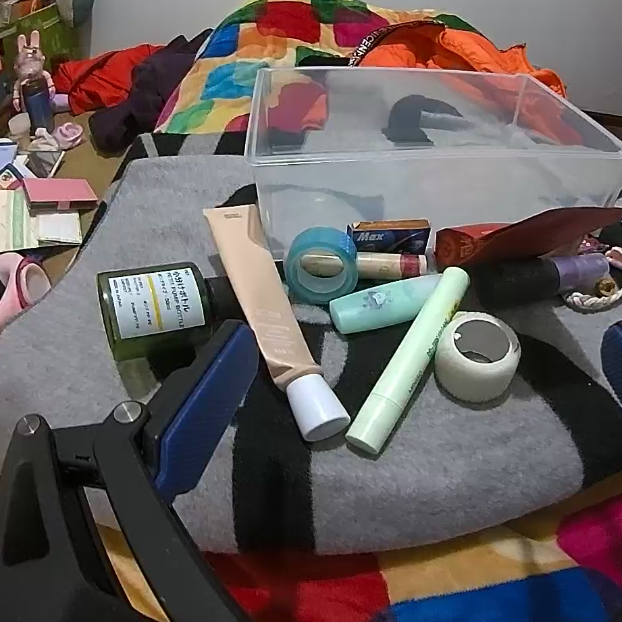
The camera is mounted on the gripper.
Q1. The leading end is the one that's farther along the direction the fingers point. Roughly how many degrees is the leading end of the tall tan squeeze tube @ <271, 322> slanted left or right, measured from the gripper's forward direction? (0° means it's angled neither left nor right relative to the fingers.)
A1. left by 37°

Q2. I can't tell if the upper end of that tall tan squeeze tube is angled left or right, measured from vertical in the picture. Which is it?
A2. left

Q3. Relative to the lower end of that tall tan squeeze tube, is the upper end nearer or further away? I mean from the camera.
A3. further away

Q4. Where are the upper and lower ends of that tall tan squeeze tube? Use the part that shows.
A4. <225, 202> and <329, 437>

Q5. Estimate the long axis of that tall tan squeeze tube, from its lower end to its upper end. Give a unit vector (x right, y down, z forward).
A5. [-0.38, -0.74, 0.55]

